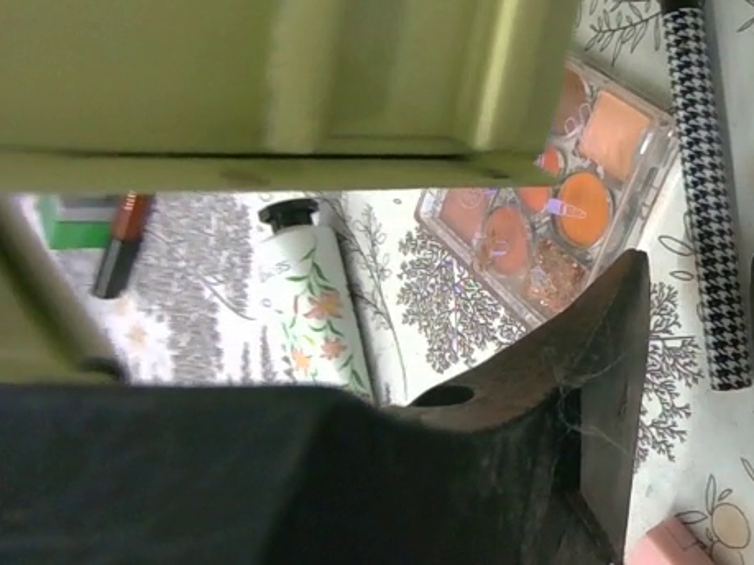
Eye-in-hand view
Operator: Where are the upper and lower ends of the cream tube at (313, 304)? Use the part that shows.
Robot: (282, 201) and (344, 409)
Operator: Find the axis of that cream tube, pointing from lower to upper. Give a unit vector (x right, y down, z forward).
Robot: (-0.30, -0.94, 0.17)
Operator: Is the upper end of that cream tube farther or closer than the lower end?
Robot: farther
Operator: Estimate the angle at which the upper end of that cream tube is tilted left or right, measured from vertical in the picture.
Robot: 17° left
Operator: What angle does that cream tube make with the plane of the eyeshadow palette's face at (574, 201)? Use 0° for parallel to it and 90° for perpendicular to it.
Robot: 3°
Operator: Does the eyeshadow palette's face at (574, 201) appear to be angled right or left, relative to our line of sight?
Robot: left
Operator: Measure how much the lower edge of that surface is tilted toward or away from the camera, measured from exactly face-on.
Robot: 4° away
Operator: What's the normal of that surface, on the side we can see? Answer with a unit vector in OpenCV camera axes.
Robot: (-0.85, 0.12, -0.52)
